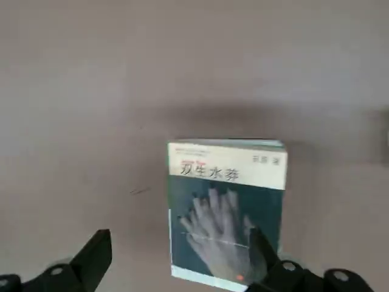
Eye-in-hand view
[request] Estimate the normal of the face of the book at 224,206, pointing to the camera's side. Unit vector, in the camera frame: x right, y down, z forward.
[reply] x=-0.37, y=0.20, z=-0.91
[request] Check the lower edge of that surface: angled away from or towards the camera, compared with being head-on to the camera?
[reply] Away
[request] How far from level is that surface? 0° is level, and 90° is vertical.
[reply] 5°
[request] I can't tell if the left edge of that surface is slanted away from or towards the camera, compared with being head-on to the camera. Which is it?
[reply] Away
